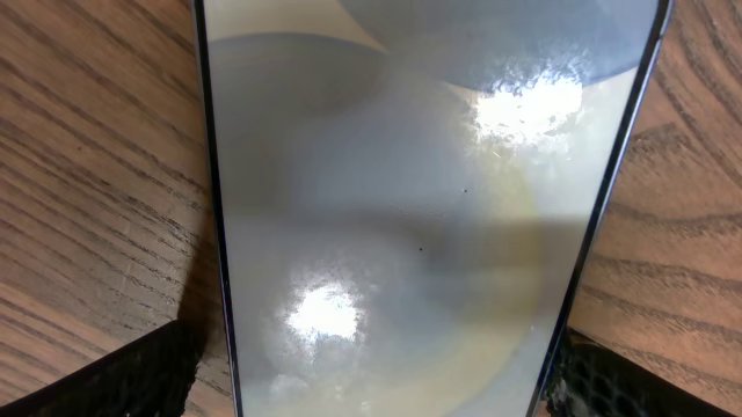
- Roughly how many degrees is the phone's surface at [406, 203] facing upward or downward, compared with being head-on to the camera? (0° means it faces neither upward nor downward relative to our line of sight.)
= down by 22°
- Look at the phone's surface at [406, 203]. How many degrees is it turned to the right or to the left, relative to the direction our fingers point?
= 0°
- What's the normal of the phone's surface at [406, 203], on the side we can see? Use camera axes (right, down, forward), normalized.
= x=-0.01, y=0.38, z=-0.92
